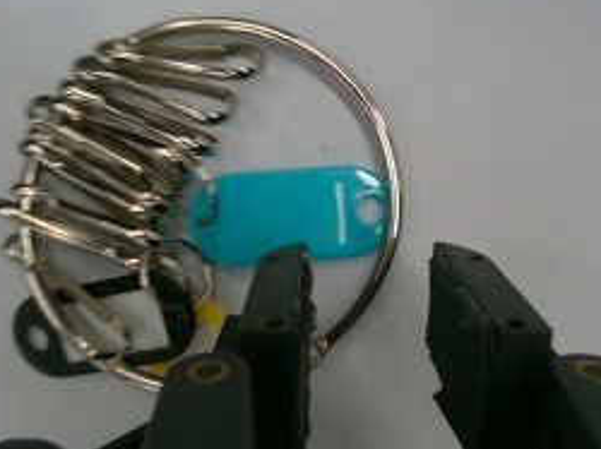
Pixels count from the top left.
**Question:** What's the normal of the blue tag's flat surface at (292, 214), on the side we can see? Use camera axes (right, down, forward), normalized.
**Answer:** (0.04, 0.04, -1.00)

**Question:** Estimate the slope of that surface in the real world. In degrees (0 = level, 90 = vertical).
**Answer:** 6°

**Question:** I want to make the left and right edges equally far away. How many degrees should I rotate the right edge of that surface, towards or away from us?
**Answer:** Turn it 2° towards us

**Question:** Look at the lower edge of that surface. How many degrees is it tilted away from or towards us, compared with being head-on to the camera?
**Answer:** 2° away from us

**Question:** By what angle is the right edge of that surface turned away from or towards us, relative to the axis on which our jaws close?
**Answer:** 5° away from us

